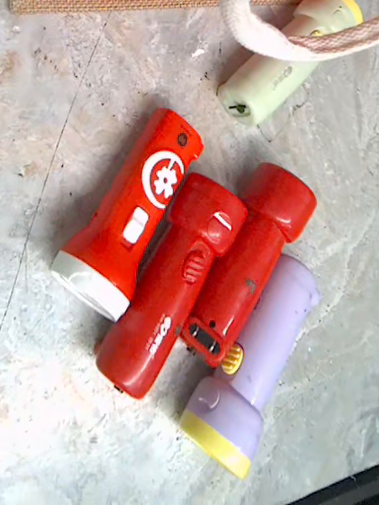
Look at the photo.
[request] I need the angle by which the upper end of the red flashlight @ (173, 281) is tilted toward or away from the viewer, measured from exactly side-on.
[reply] away from the viewer by 1°
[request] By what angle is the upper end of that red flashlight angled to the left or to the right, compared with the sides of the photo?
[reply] to the right by 27°
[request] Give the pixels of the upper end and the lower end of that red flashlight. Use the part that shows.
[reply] (221, 185) and (119, 388)
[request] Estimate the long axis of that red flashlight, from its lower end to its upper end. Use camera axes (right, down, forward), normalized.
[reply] (0.50, -0.86, 0.06)
